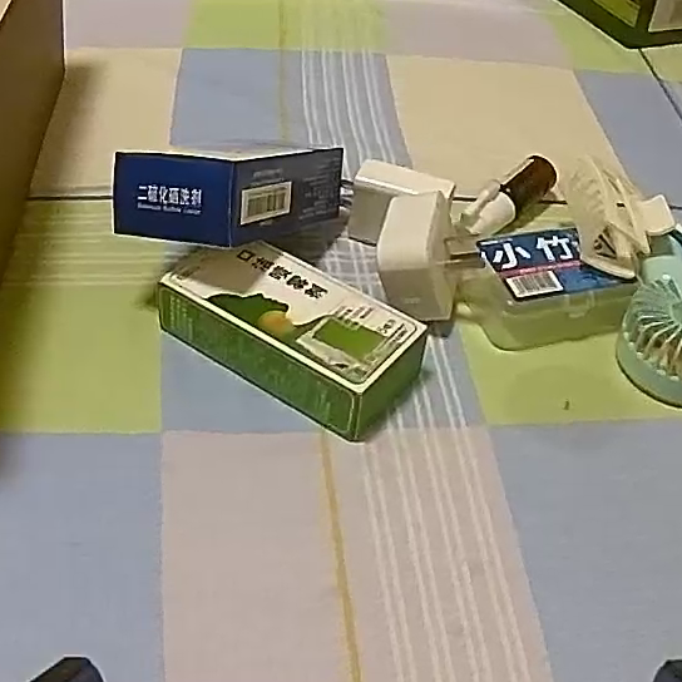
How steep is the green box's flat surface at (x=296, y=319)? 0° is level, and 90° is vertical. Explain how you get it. Normal (right, down, forward): (0.09, -0.72, -0.69)
Up: (0.11, -0.70, -0.70)
Result: 1°
